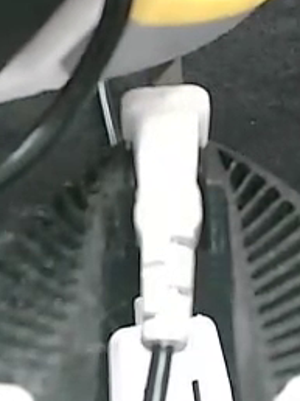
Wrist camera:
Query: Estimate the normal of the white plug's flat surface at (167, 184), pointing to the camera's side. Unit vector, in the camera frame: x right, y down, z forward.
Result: [0.08, -0.34, -0.94]
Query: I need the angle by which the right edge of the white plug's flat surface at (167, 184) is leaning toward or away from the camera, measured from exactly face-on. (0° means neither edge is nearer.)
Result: 6 degrees away
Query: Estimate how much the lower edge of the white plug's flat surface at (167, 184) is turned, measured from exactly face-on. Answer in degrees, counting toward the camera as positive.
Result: 21
